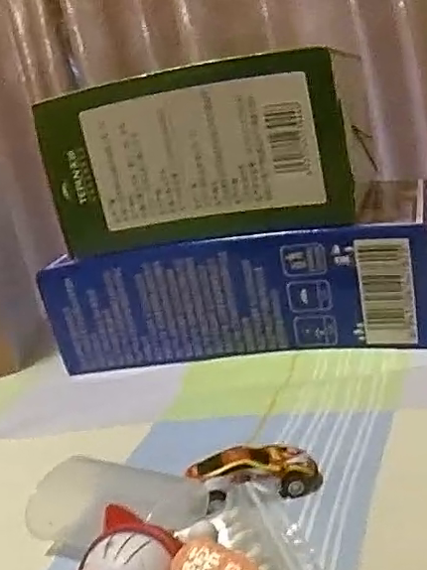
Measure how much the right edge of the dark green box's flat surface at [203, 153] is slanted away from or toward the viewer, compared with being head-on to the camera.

15 degrees toward the viewer

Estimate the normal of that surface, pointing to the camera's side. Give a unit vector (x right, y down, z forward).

(-0.24, 0.30, -0.92)

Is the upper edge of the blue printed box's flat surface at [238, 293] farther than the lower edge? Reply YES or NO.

NO

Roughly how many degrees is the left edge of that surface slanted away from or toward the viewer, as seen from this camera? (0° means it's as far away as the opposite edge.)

13 degrees away from the viewer

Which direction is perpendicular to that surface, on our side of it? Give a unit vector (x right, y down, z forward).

(-0.24, 0.28, -0.93)

